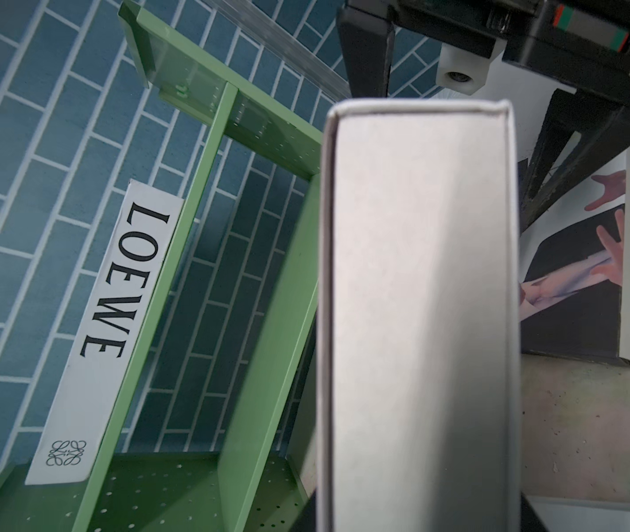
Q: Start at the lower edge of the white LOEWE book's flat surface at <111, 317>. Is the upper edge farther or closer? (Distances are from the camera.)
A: Closer.
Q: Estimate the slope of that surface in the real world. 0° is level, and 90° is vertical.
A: 90 degrees.
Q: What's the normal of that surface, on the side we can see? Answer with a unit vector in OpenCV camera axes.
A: [0.29, 0.12, -0.95]
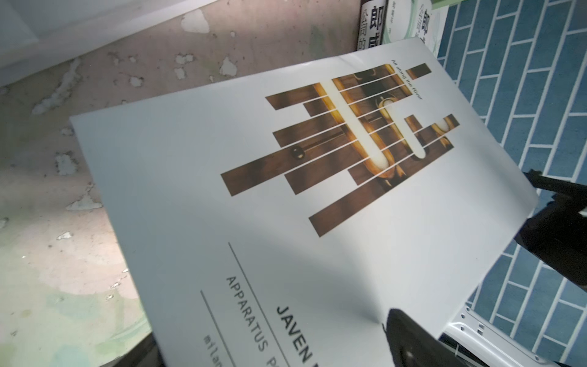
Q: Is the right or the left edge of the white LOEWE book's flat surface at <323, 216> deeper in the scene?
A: Right.
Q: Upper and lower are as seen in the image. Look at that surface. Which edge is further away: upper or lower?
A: Upper.
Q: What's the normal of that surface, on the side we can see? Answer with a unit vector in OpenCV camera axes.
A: [0.33, -0.45, -0.83]
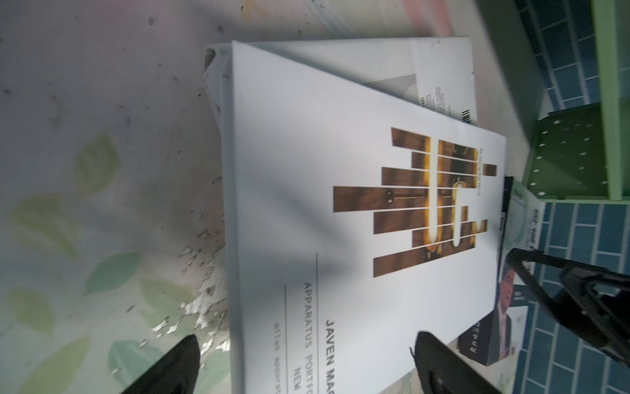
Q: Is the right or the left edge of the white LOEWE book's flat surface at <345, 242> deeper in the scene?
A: Right.
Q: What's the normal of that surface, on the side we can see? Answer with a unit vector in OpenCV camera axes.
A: [0.58, -0.04, -0.81]
